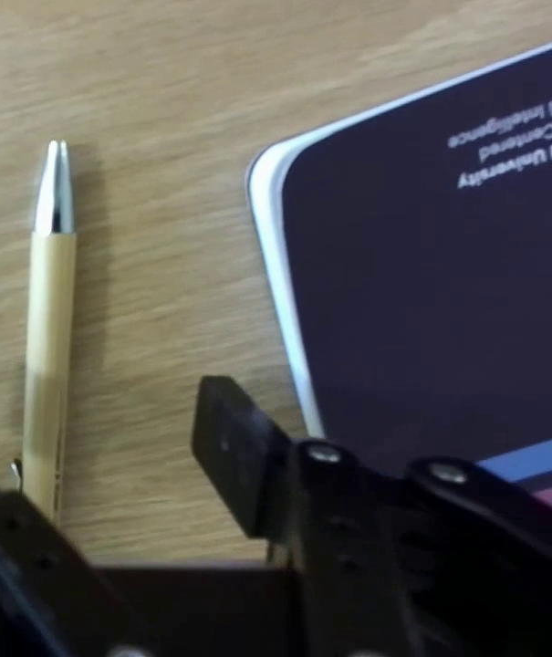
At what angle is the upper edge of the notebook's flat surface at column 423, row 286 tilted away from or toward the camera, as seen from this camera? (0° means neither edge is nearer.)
Toward by 15°.
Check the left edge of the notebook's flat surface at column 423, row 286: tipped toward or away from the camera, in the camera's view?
Toward.
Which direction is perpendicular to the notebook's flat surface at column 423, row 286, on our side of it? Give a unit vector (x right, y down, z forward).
[0.40, 0.26, -0.88]
